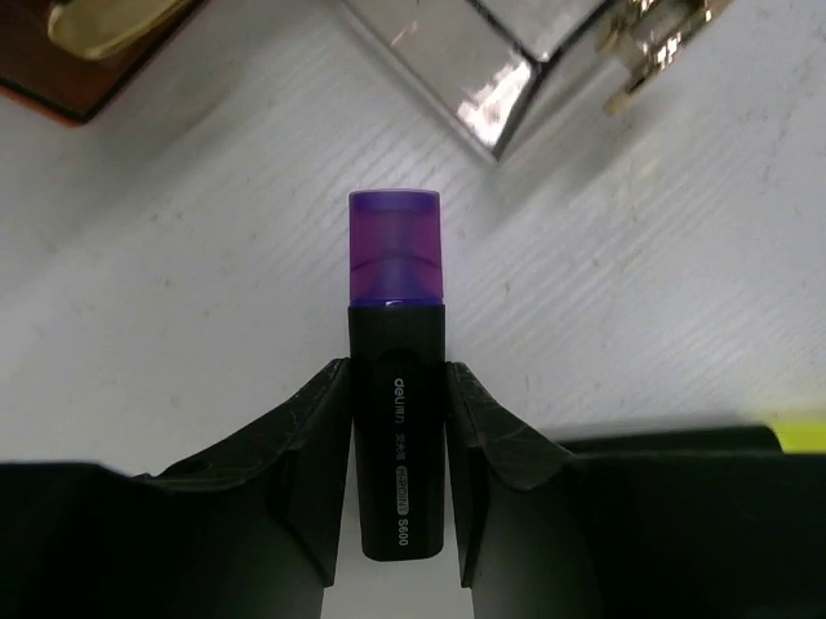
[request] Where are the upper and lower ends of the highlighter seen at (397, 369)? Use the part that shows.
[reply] (399, 190) and (396, 560)
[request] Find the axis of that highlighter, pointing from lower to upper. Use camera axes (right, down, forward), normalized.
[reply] (0.01, -1.00, 0.04)
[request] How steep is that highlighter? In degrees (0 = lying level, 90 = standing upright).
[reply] 3 degrees.
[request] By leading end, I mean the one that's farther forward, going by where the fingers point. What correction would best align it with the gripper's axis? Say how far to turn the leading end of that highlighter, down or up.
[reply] Turn it down by 38 degrees.
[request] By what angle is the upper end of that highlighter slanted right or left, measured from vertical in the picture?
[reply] Right by 1 degree.
